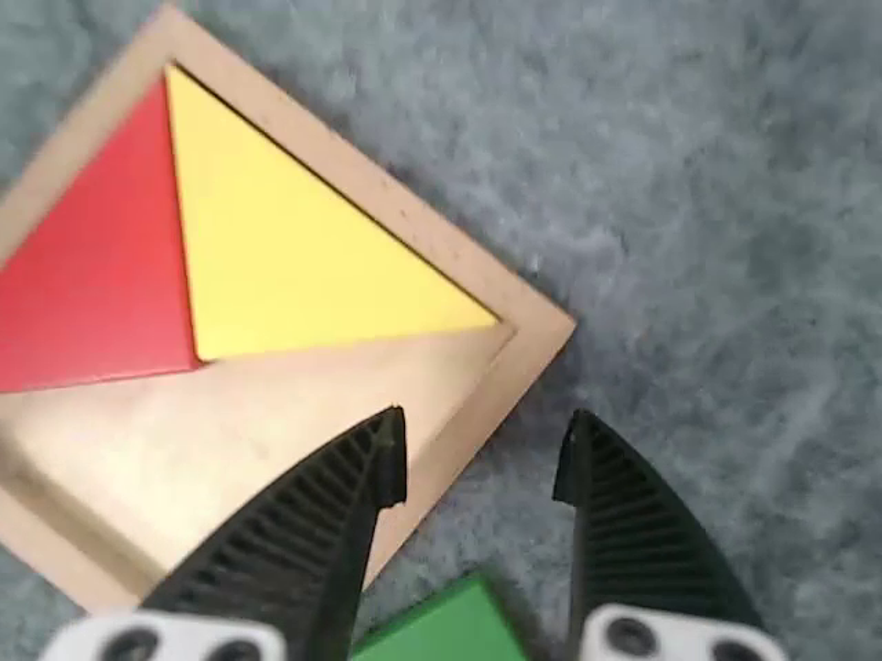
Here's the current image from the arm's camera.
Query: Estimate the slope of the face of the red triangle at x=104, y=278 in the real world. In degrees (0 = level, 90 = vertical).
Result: 1°.
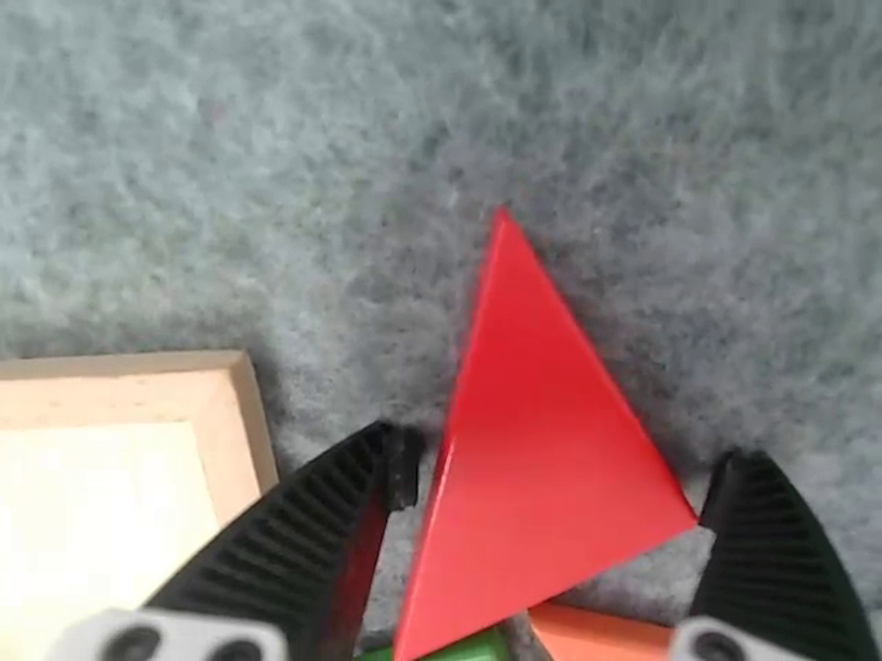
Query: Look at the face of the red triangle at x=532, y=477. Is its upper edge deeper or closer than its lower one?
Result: Closer.
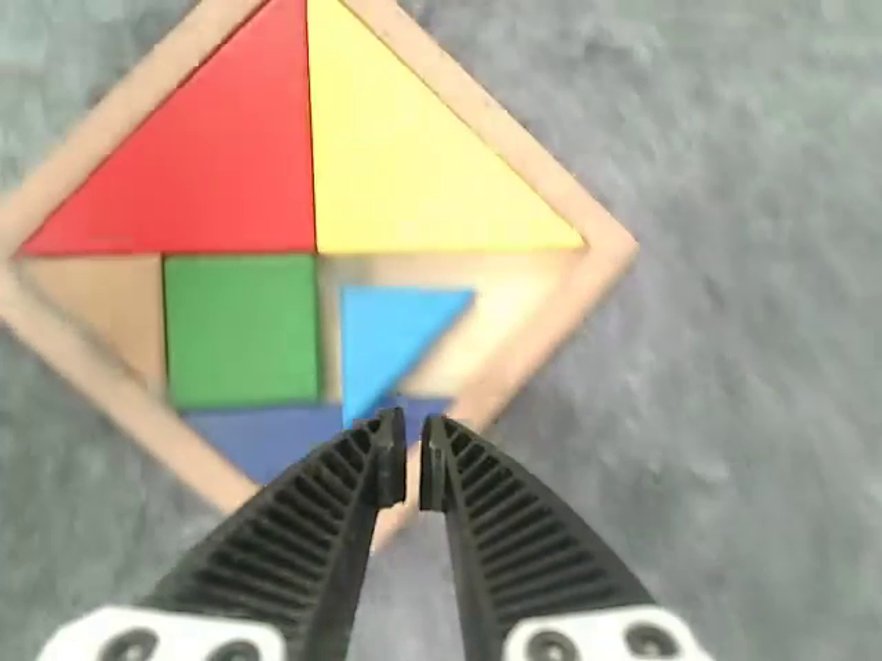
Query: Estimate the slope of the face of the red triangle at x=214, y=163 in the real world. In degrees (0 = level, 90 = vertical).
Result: 3°.
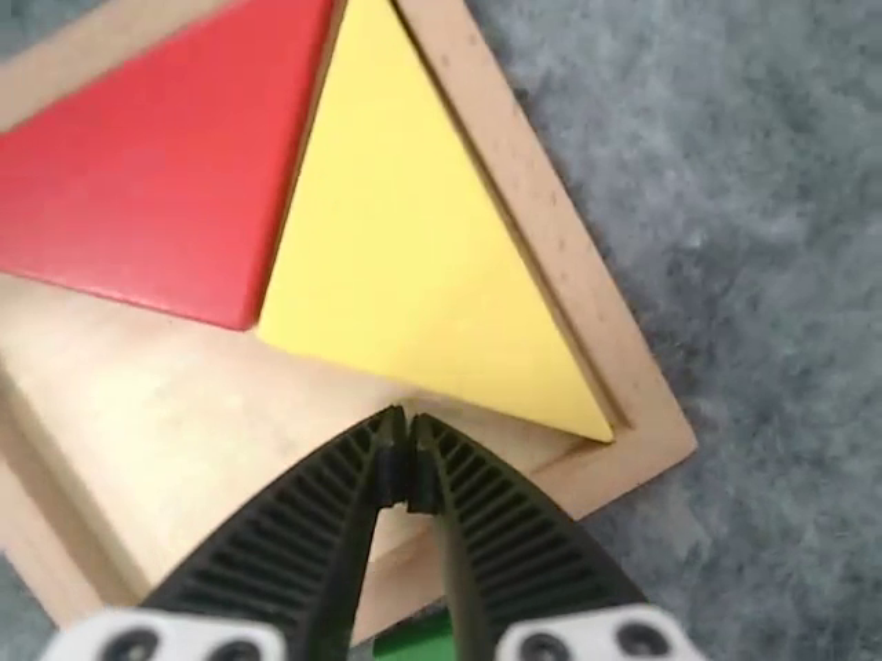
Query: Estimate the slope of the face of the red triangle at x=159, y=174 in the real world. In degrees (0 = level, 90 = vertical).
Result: 2°.
